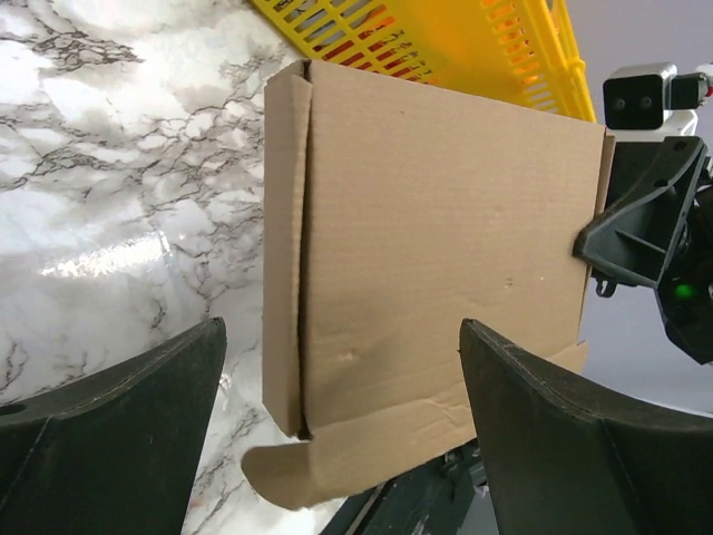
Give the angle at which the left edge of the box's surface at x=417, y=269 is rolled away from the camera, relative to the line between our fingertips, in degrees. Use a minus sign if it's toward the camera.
-35
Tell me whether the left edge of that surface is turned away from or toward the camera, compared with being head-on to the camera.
Toward.
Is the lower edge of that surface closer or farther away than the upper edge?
Farther away.
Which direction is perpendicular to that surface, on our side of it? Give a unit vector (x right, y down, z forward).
x=0.57, y=0.15, z=-0.81
